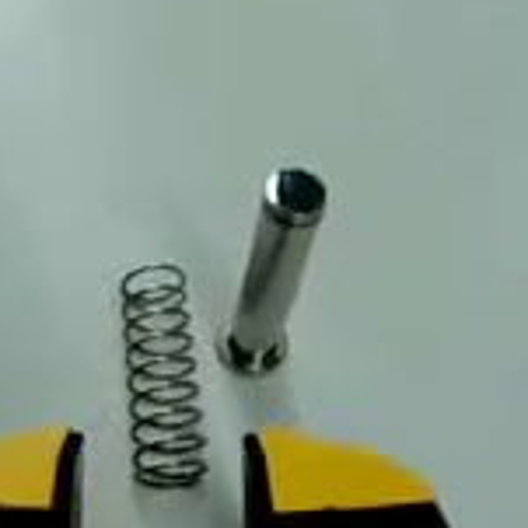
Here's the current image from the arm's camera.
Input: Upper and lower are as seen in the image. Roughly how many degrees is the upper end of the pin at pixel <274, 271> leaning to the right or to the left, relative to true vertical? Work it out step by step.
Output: Ends: upper <302, 168>; lower <243, 372>
Axis, lower to upper (right, down, forward): x=0.15, y=-0.57, z=-0.81
Up: x=0.15, y=-0.57, z=-0.81
Result: 0 degrees
